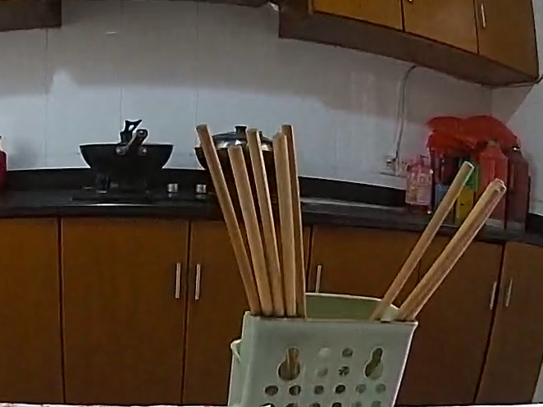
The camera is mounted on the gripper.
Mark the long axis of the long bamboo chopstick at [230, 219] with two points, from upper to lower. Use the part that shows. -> [200, 124] and [258, 314]
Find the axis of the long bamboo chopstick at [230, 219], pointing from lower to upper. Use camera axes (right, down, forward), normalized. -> x=-0.23, y=-0.91, z=-0.34
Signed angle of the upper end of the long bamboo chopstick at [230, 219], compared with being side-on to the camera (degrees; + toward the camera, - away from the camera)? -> 21
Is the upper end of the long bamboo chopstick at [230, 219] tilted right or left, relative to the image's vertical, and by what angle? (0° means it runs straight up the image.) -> 17° left
